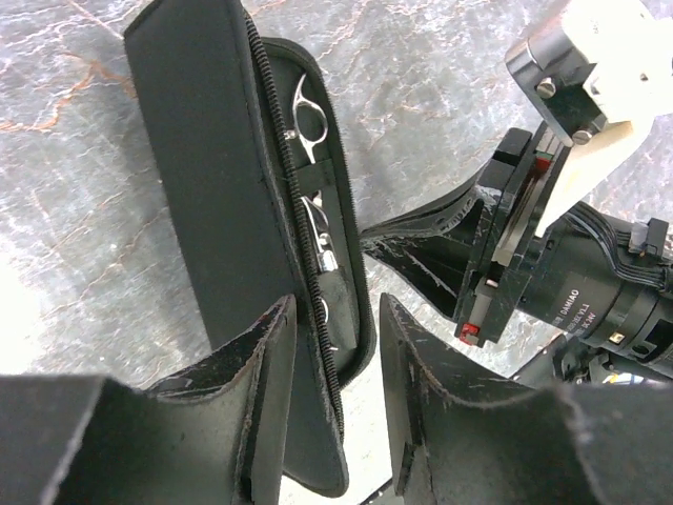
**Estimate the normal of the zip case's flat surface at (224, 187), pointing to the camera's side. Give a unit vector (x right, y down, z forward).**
(-0.65, 0.27, -0.71)

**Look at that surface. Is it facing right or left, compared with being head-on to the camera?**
left

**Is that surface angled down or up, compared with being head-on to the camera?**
down

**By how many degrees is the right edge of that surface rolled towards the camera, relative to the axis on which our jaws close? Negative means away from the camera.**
39

